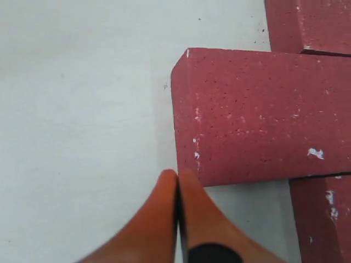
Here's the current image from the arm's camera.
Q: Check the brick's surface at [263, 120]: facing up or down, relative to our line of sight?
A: Up.
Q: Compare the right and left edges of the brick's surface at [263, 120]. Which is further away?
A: Right.
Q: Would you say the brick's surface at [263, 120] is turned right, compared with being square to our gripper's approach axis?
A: Yep.
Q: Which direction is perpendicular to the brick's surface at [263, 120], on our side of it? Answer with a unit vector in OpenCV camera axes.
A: (0.30, -0.19, -0.93)
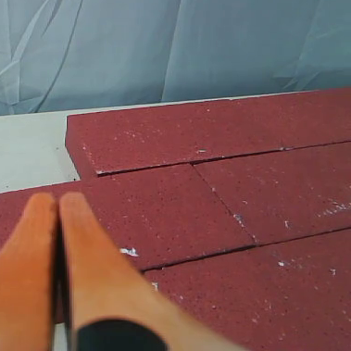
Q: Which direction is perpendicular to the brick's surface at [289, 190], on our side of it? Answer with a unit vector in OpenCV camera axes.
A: (0.20, -0.77, -0.61)
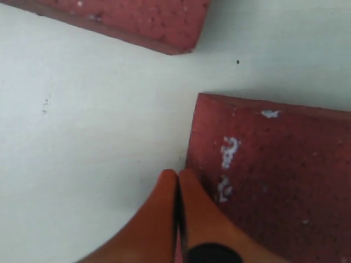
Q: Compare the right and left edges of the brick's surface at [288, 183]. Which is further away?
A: Right.
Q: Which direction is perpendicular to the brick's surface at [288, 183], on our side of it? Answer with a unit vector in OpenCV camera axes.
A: (0.17, 0.24, -0.96)
